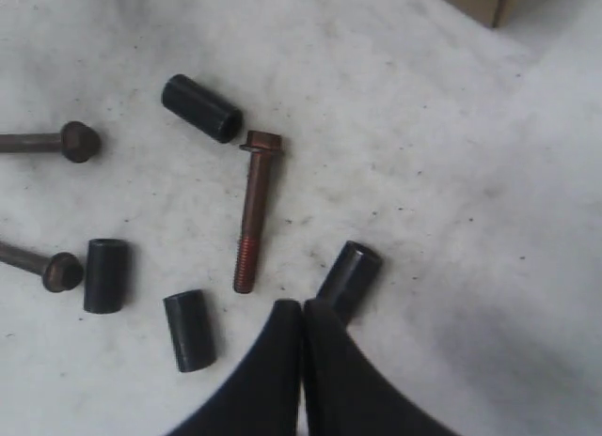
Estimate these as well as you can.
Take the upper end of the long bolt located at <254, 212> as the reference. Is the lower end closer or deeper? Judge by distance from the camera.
Deeper
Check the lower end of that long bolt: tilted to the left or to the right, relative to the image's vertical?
To the left
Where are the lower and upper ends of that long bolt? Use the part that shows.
<242, 293> and <265, 132>
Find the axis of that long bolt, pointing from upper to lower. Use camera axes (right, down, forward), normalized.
(-0.15, 0.97, 0.18)
